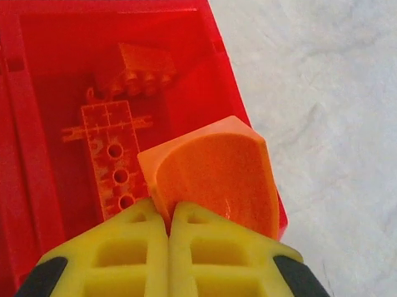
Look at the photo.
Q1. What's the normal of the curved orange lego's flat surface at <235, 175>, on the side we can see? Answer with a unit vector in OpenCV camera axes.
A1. x=0.16, y=0.26, z=-0.95

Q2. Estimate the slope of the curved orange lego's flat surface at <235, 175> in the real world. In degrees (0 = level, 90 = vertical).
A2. 32 deg

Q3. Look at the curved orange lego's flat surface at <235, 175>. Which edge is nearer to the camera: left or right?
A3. left

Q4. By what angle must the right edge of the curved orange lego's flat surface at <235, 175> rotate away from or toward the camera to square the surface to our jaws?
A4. turn it 4 deg toward the camera

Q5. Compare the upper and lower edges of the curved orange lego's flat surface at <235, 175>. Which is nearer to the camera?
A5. upper

